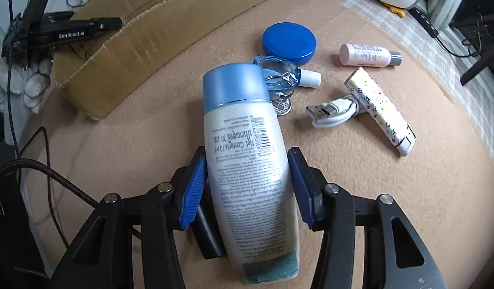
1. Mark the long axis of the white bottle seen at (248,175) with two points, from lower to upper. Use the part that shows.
(266,283) and (232,63)
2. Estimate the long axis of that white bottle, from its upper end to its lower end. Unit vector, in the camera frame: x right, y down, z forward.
(0.15, 0.98, -0.10)
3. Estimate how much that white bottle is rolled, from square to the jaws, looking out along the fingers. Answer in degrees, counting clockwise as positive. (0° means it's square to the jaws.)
-10
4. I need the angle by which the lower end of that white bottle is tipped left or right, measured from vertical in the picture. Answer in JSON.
{"direction": "right", "degrees": 9}
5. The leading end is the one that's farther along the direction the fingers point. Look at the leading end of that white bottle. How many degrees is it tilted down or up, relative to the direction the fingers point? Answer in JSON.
{"direction": "up", "degrees": 57}
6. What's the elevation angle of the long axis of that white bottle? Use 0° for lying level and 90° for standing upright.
11 degrees
